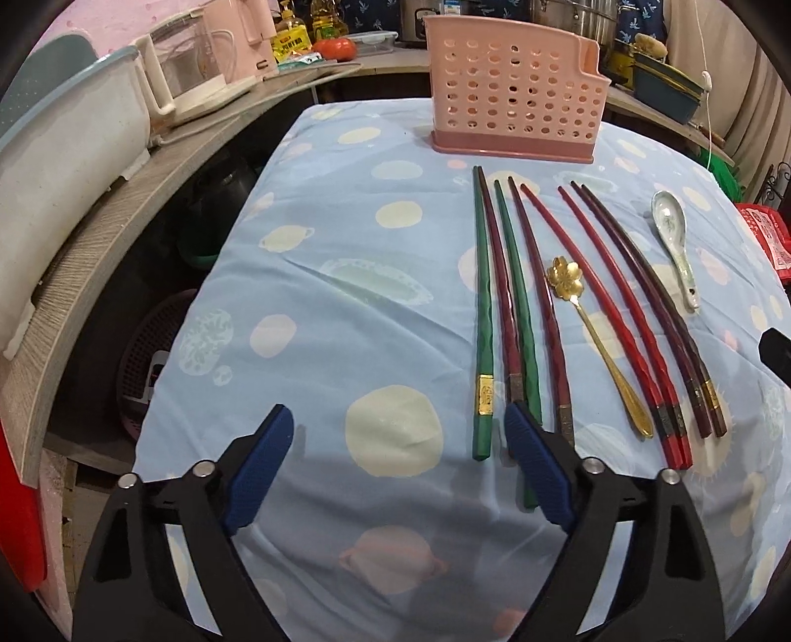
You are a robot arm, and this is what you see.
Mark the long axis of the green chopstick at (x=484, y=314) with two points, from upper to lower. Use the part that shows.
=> (x=474, y=167) and (x=480, y=460)
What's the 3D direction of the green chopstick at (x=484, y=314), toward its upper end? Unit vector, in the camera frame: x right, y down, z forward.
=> (0.15, -0.83, 0.53)
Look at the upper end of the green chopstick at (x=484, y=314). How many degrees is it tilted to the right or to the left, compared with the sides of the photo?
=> Left by 1°
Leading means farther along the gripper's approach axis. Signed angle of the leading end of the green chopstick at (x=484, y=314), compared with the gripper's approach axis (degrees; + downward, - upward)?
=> -42
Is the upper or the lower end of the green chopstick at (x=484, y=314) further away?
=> Upper
